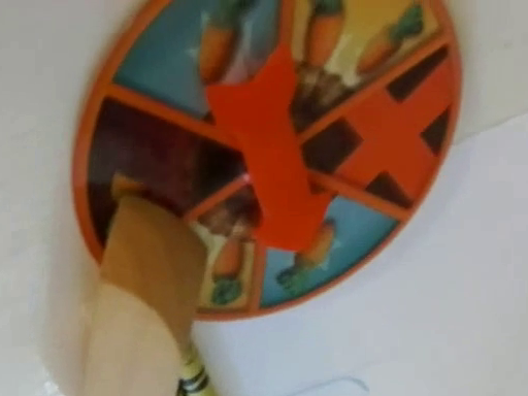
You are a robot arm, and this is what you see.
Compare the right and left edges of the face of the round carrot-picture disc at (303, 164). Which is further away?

Right.

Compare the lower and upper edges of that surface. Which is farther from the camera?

Lower.

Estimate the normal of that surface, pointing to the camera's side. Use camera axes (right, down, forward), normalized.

[0.43, 0.43, -0.79]

